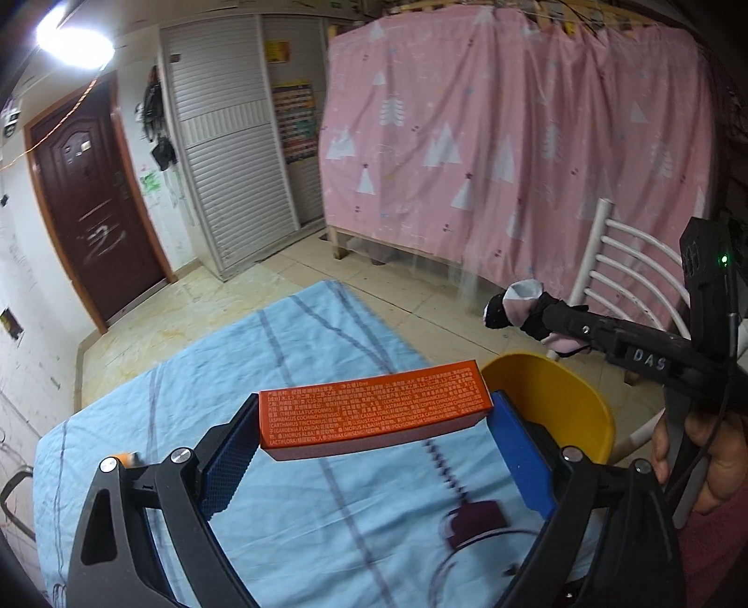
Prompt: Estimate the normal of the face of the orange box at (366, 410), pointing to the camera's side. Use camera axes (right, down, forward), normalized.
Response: x=0.06, y=-0.67, z=-0.74

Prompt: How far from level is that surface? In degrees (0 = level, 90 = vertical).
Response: 13 deg

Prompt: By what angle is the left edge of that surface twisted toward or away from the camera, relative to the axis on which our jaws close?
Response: toward by 3 deg

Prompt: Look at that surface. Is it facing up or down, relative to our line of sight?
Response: up

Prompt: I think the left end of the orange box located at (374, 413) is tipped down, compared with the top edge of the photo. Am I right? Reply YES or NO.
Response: YES

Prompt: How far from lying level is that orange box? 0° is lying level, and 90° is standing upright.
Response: 7 deg

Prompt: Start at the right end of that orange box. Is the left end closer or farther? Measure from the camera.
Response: closer

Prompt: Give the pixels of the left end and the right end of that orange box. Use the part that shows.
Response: (258, 429) and (488, 387)

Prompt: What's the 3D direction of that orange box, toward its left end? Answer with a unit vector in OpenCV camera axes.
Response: x=-0.97, y=0.12, z=-0.19

